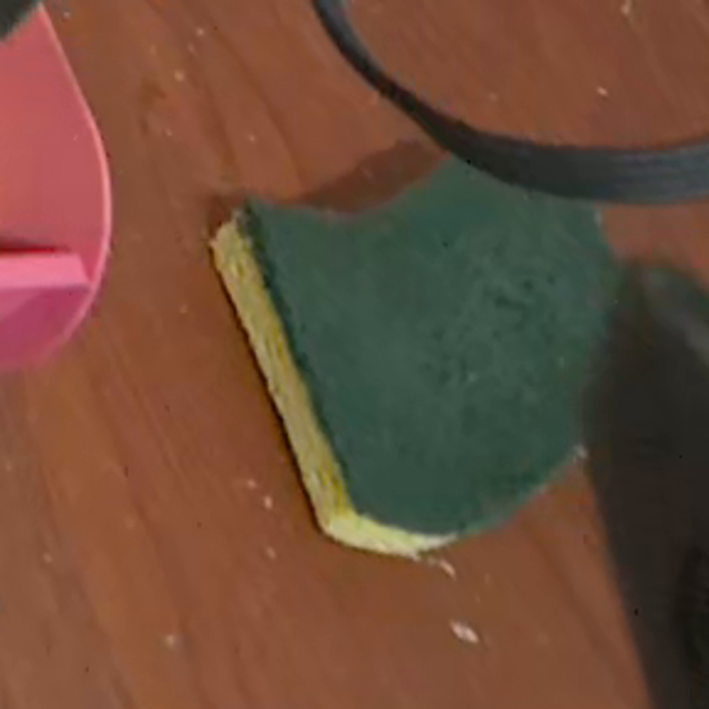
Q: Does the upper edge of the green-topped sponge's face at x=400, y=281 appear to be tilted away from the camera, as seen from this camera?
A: Yes.
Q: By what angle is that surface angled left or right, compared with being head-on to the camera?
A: 33° right.
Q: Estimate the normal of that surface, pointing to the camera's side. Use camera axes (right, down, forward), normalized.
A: x=0.49, y=-0.36, z=-0.80
